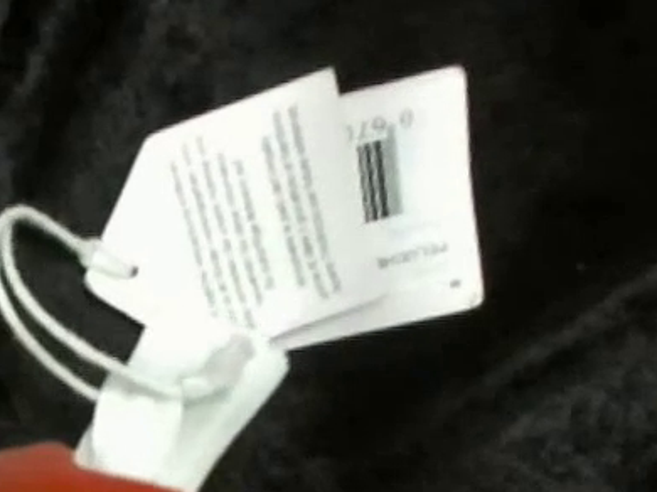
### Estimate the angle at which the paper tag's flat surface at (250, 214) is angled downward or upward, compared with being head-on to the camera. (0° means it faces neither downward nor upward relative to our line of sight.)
Downward by 2 degrees.

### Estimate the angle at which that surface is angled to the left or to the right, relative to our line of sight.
To the right by 15 degrees.

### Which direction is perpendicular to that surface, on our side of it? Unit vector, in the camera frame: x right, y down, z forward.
(0.30, 0.06, -0.95)

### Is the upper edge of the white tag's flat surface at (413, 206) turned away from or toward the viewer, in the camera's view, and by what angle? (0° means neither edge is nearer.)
Toward the viewer by 2 degrees.

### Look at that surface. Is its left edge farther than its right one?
No.

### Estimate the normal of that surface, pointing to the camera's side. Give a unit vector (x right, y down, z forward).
(0.30, 0.05, -0.95)

